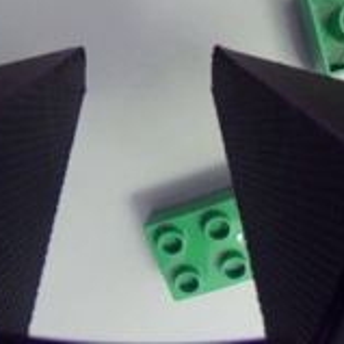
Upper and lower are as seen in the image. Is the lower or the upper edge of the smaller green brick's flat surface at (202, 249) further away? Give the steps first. Normal (right, down, forward): x=-0.09, y=0.17, z=-0.98
Result: The lower edge
